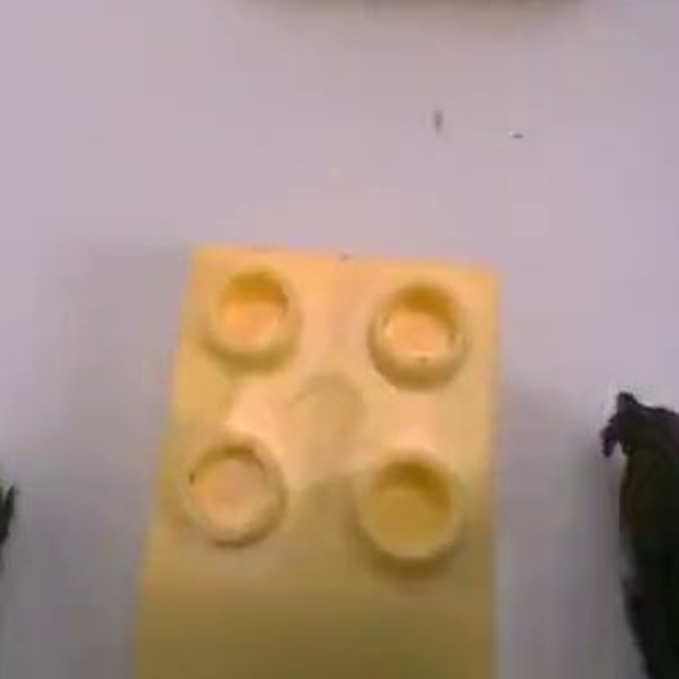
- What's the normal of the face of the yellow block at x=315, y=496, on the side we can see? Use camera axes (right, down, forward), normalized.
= x=-0.04, y=-0.22, z=-0.97
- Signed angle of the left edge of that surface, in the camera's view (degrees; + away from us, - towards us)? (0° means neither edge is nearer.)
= 4
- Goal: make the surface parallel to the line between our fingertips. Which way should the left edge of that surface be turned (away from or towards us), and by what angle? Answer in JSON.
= {"turn": "towards", "degrees": 4}
